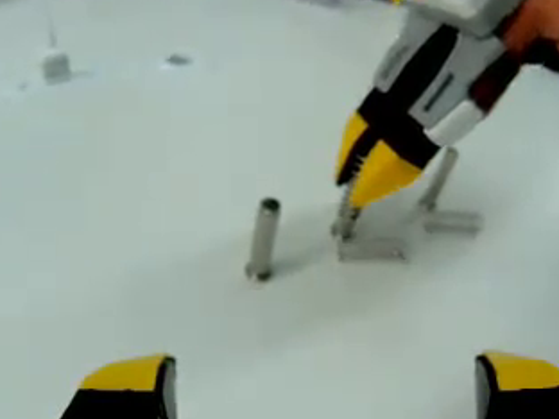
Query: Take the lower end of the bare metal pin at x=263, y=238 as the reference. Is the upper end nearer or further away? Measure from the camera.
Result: nearer
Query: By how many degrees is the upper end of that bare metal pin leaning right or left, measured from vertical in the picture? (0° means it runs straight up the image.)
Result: 10 degrees right
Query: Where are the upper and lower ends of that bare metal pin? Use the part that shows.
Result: x=271, y=197 and x=256, y=280
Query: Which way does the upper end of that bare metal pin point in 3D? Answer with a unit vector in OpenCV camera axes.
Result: [0.15, -0.74, -0.66]
